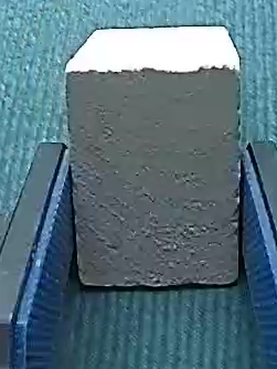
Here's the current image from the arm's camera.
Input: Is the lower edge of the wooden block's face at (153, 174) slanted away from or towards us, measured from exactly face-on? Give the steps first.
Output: Normal (right, down, forward): (-0.06, 0.43, -0.90)
Result: away from us
